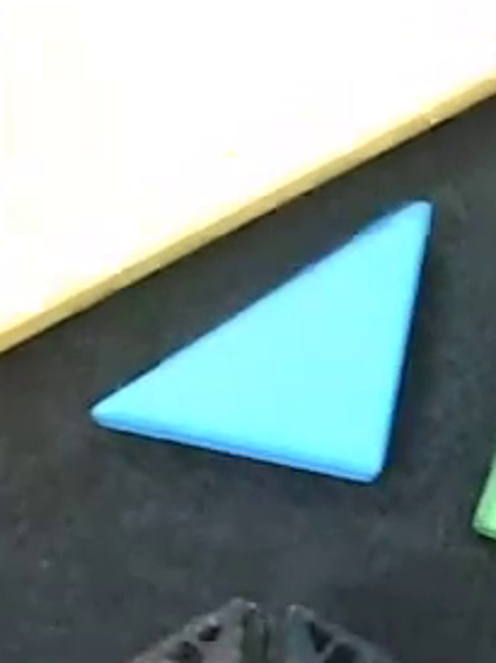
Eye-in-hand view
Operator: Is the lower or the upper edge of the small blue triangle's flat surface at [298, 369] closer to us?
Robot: the lower edge
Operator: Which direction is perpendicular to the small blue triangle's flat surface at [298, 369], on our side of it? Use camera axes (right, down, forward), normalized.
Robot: [-0.02, -0.27, -0.96]
